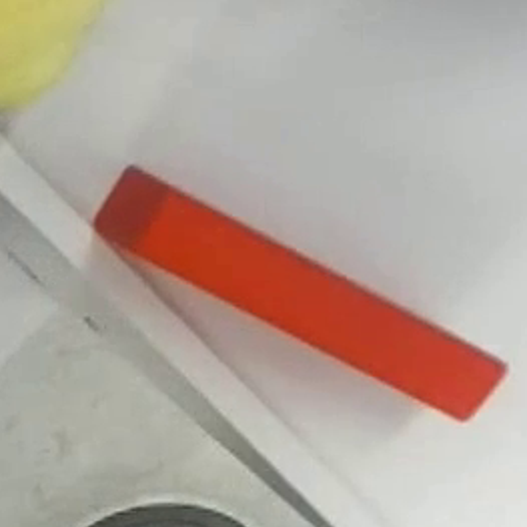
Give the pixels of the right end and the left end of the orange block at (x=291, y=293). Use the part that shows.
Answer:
(x=487, y=396) and (x=108, y=197)
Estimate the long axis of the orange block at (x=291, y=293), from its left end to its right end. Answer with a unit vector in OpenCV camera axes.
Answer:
x=0.79, y=0.48, z=0.40
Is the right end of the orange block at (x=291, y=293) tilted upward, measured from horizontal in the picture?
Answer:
no
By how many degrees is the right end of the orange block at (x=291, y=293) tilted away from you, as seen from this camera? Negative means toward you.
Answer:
25
